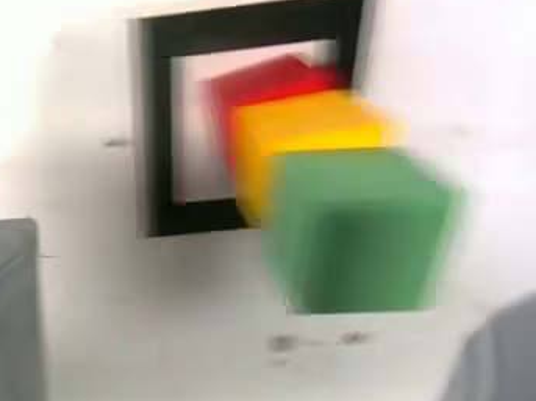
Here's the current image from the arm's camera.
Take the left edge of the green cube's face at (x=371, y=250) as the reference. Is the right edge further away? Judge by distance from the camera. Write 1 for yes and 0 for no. 1
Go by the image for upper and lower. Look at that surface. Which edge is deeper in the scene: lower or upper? lower
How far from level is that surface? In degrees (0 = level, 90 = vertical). 5°
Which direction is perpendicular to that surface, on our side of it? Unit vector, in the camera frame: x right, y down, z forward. x=0.21, y=0.40, z=-0.89
